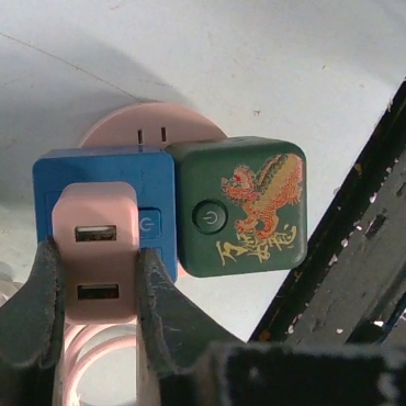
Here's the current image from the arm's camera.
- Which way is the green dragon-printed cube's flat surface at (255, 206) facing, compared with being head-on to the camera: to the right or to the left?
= to the right
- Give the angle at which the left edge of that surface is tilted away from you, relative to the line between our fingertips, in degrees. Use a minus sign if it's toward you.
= -1
